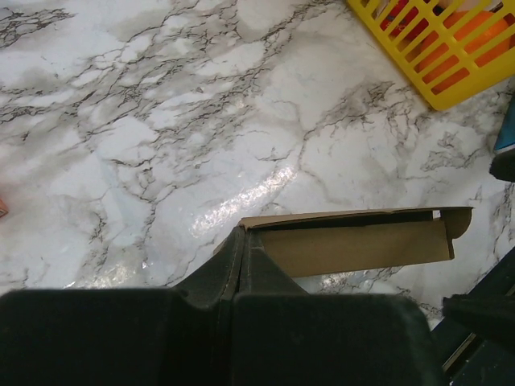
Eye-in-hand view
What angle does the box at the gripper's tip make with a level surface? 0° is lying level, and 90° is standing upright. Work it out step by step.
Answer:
Ends: left (239,246); right (476,235)
Axis, right to left (right, down, forward): (-0.96, -0.01, -0.28)
Up: (0.26, -0.30, -0.92)
Result: 1°
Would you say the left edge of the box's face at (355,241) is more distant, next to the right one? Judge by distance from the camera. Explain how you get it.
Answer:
Normal (right, down, forward): (0.27, -0.10, -0.96)
Result: no
